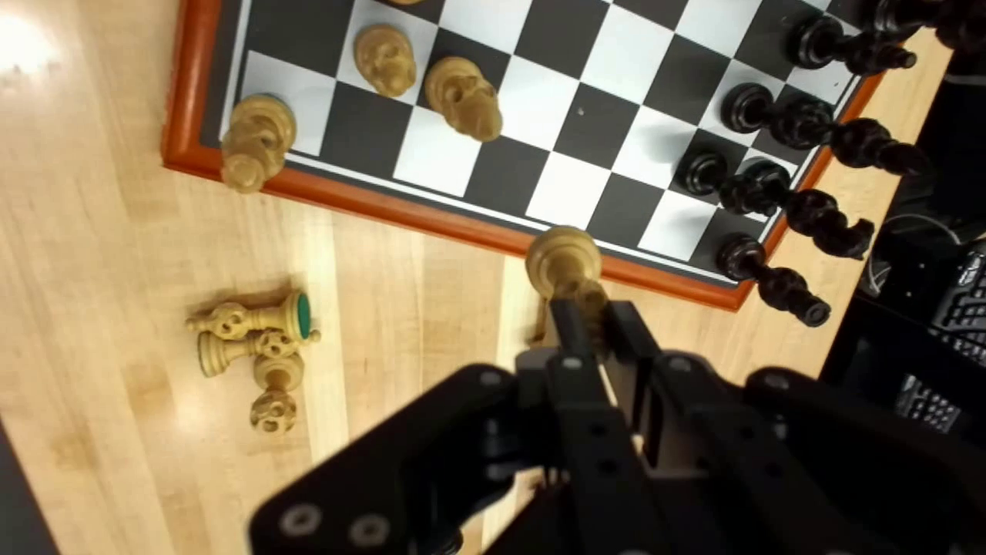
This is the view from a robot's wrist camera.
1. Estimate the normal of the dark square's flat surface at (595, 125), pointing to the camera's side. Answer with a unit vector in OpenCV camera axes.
x=0.22, y=0.47, z=-0.86
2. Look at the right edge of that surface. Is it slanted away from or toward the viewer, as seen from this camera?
away
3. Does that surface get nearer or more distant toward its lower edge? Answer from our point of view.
more distant
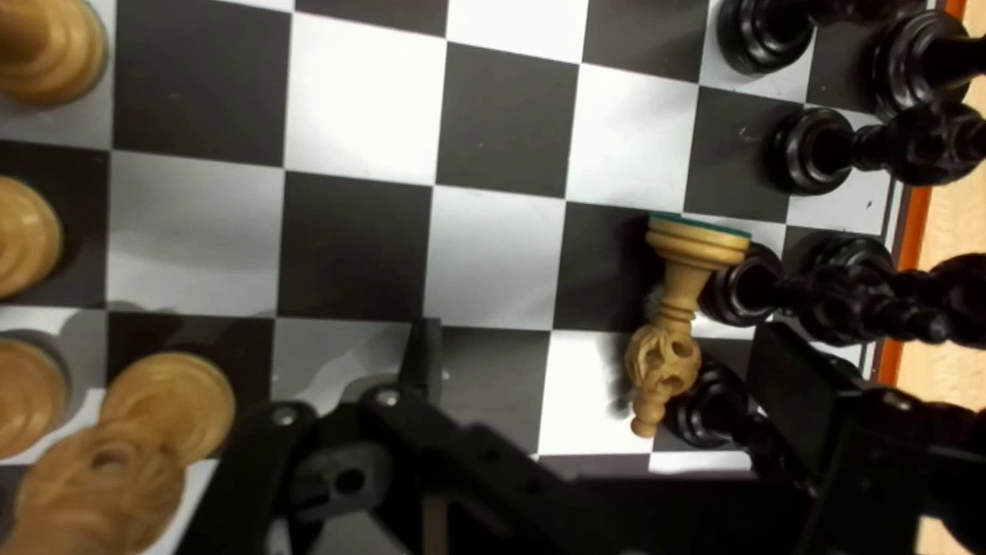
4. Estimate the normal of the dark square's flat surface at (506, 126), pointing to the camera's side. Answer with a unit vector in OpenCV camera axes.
x=0.25, y=0.13, z=-0.96
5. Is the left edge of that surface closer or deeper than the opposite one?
closer
